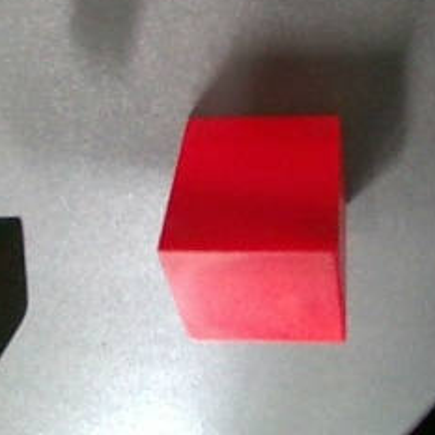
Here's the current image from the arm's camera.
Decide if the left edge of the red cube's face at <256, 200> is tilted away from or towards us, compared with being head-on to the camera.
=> away
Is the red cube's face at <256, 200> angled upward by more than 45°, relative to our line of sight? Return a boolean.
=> false
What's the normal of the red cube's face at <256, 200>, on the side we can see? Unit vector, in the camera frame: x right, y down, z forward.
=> (-0.18, -0.57, -0.80)
